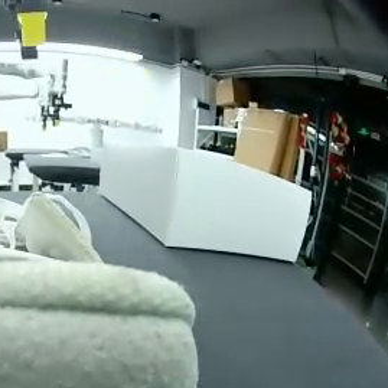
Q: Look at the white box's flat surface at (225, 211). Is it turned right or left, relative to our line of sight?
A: right
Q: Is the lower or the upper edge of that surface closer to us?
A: the upper edge
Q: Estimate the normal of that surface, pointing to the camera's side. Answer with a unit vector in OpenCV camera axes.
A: (0.51, 0.23, -0.83)
